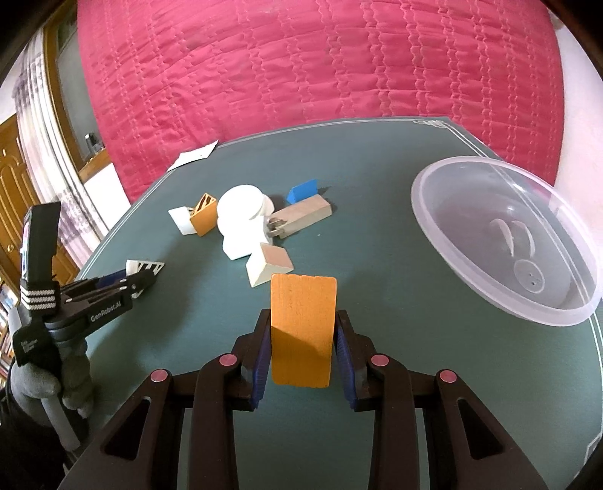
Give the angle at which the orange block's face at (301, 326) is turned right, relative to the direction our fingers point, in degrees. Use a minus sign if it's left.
-4
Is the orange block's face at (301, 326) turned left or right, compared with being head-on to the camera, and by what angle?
4° left
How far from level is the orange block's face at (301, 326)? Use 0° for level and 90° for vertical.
45°
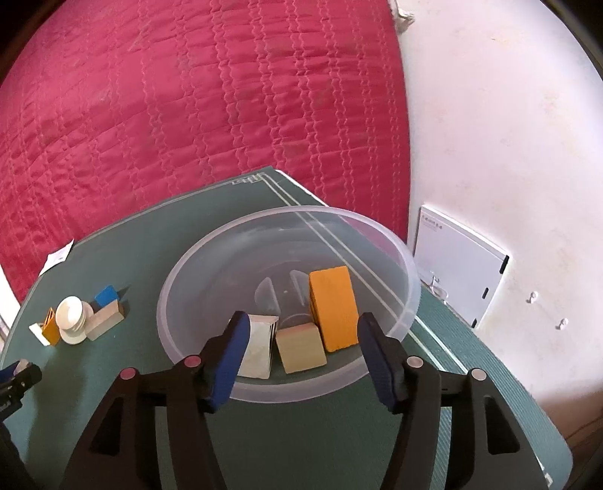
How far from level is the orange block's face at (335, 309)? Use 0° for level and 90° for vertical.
45°
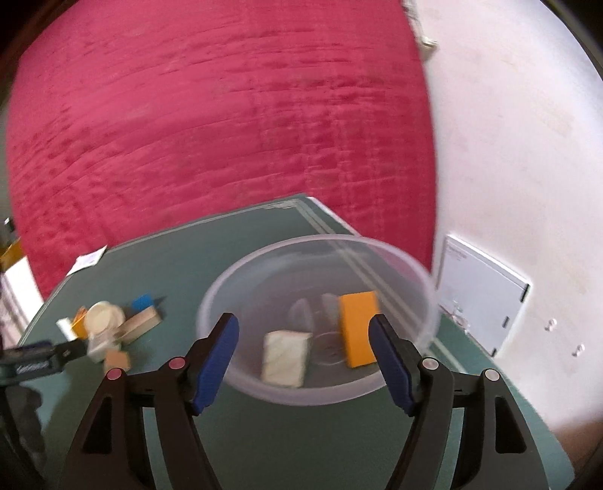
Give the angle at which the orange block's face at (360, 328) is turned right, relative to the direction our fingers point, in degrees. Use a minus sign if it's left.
3
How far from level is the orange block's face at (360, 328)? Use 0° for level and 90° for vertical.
46°
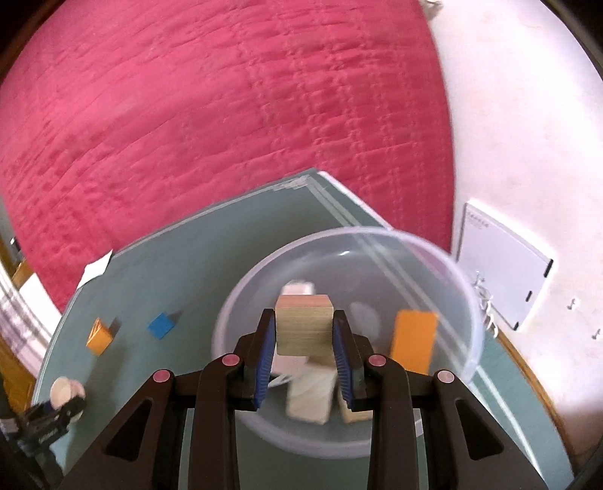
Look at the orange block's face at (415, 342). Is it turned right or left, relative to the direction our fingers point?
Left
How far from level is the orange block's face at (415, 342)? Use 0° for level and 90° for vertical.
31°
